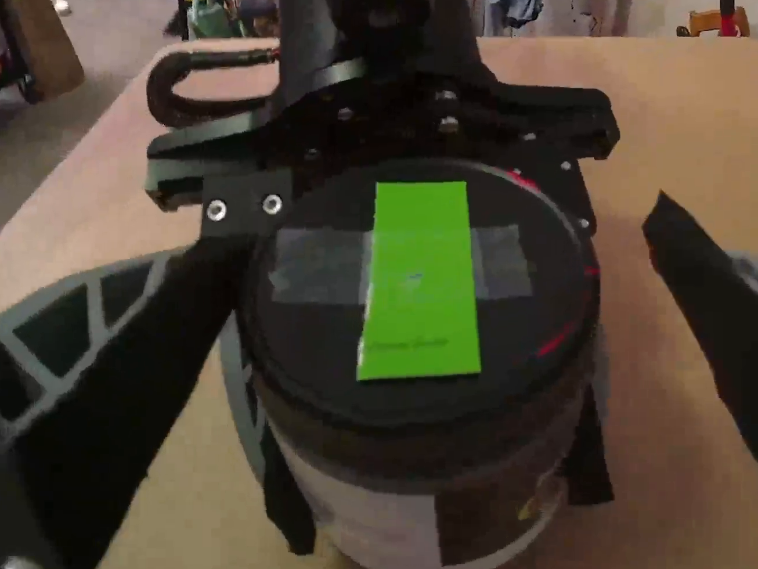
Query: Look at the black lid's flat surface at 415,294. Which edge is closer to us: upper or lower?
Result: lower
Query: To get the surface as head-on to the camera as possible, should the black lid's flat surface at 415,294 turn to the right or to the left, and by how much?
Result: turn it 4 deg right
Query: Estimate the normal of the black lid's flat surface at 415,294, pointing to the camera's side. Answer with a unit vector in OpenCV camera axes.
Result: [-0.10, -0.56, -0.82]
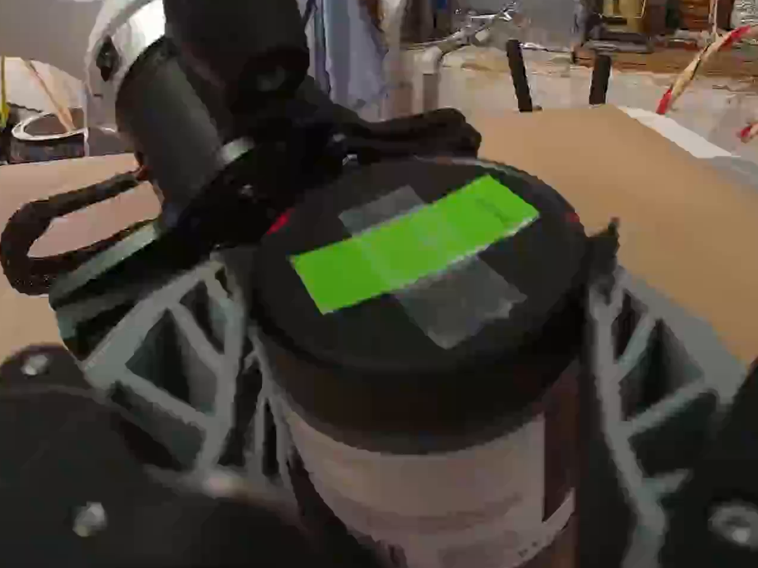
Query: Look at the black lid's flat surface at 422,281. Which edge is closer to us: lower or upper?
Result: lower
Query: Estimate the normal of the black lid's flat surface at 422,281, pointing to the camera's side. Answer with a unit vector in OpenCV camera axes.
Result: [-0.13, -0.65, -0.75]
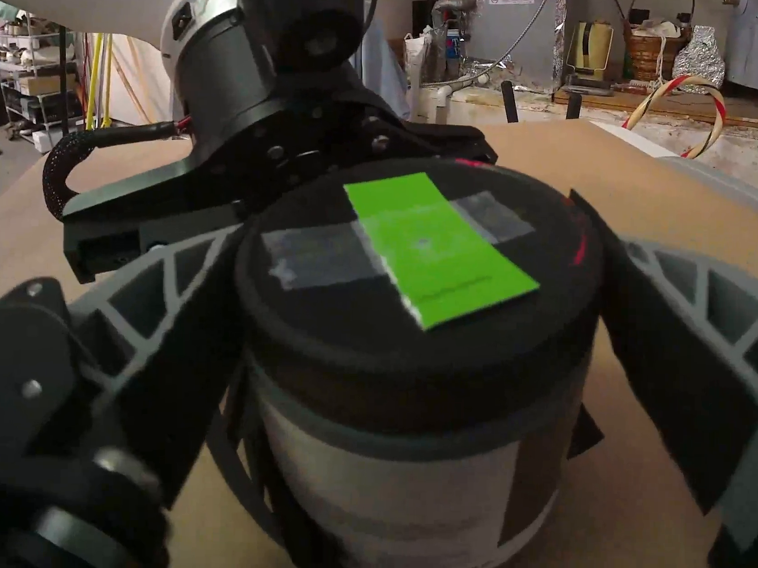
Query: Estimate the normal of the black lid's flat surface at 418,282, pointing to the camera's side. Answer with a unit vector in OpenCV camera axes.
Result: [-0.06, -0.69, -0.72]
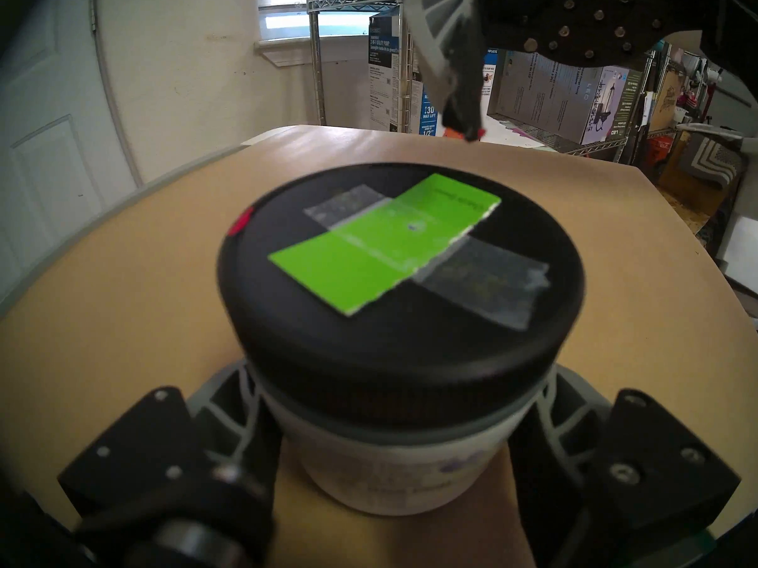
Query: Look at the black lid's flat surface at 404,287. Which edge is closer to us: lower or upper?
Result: lower
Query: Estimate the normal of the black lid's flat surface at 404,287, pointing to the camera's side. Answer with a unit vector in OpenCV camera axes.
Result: [-0.01, -0.69, -0.72]
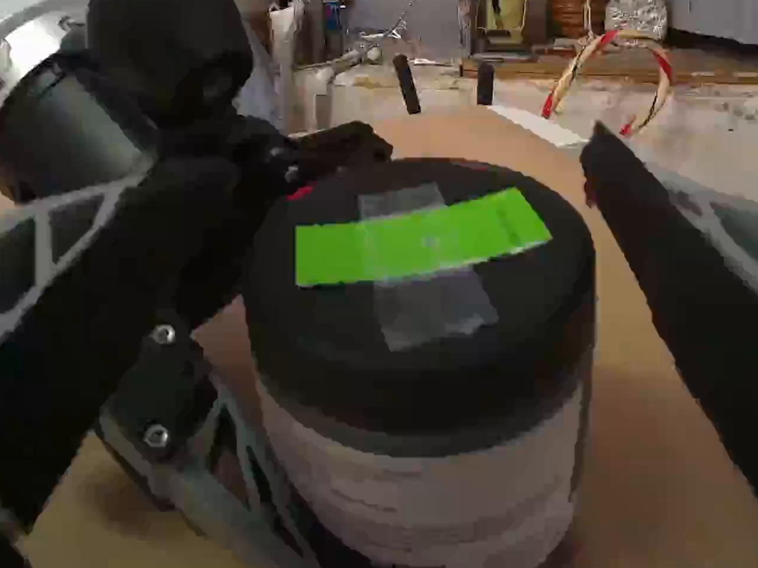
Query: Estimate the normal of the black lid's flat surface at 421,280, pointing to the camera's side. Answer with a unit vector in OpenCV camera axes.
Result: [-0.08, -0.77, -0.64]
